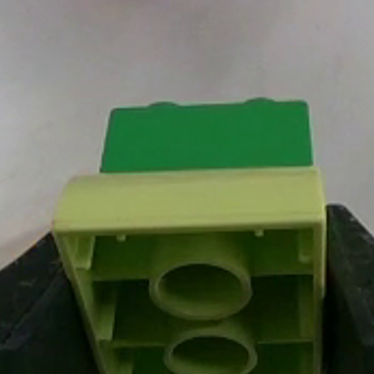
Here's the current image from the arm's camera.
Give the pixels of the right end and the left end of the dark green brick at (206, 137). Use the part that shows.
(311, 133) and (101, 142)
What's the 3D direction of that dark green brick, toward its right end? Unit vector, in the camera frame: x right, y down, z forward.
x=0.99, y=-0.04, z=-0.13
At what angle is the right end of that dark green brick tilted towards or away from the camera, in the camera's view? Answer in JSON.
{"direction": "towards", "degrees": 6}
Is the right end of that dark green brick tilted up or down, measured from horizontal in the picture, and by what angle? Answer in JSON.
{"direction": "up", "degrees": 2}
